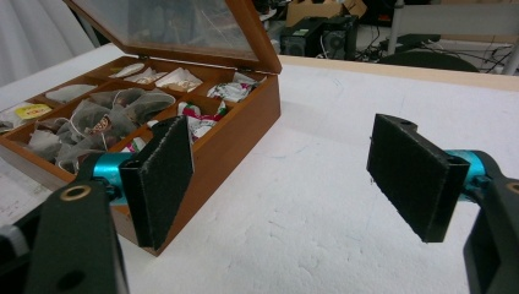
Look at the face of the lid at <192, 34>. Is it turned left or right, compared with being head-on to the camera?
Left
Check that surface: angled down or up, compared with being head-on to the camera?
Down
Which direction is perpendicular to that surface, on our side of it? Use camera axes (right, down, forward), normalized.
x=-0.40, y=0.87, z=-0.29
